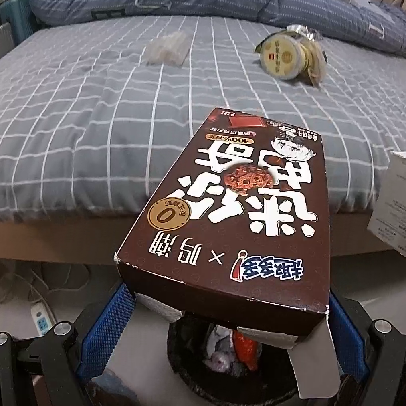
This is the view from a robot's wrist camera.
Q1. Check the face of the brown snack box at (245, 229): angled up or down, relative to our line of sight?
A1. up

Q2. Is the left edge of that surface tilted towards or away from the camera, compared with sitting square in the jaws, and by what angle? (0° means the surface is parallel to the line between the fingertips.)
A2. towards by 2 degrees

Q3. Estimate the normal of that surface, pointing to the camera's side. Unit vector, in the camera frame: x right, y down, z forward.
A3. (-0.01, -0.69, -0.72)

